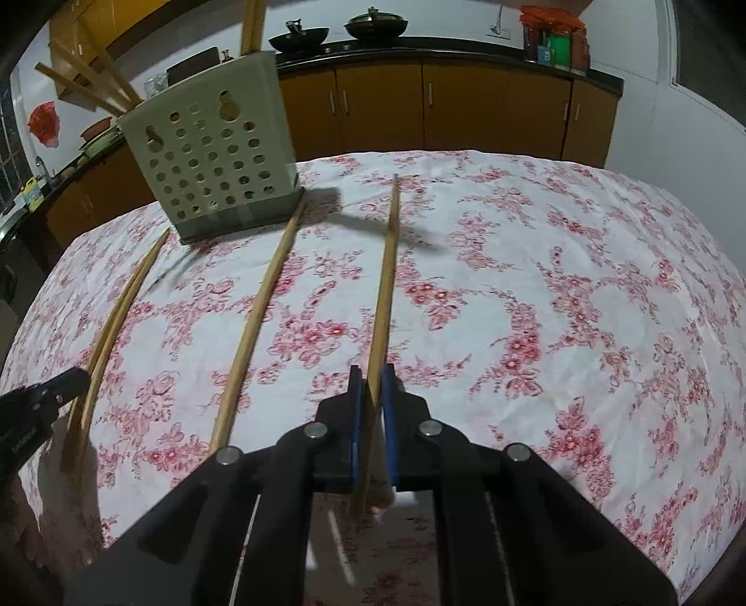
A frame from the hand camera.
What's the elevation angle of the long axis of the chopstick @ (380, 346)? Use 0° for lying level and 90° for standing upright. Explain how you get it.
Ends: upper (397, 174); lower (358, 516)
Axis, lower to upper (right, down, forward): x=0.11, y=-0.75, z=0.65
Up: x=-0.07, y=-0.64, z=-0.76
Result: 1 degree
